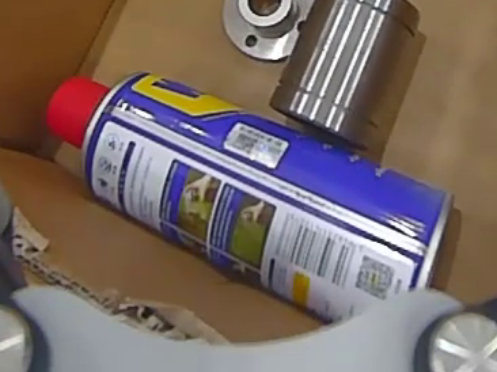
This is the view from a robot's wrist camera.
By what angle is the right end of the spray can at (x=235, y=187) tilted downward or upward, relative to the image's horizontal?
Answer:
down by 25°
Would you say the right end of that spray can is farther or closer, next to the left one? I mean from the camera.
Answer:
closer
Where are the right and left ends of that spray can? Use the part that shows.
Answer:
(x=431, y=278) and (x=51, y=100)
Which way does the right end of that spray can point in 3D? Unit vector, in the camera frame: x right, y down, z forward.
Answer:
[0.87, 0.39, -0.29]
